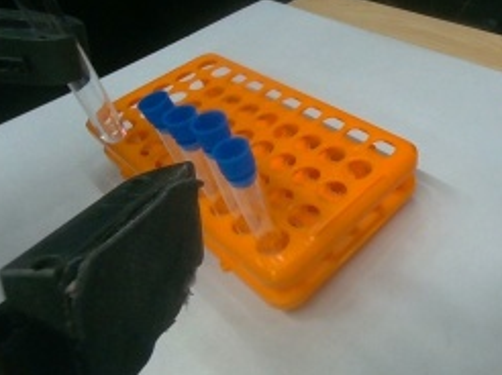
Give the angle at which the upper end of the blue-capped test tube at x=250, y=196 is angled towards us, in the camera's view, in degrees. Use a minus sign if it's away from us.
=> 53
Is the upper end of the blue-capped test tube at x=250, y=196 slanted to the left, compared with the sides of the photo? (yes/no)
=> yes
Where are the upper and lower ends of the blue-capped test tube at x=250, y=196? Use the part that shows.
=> x=226, y=139 and x=273, y=253
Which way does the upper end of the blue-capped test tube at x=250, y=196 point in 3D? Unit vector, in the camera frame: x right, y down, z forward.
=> (-0.23, -0.59, -0.77)
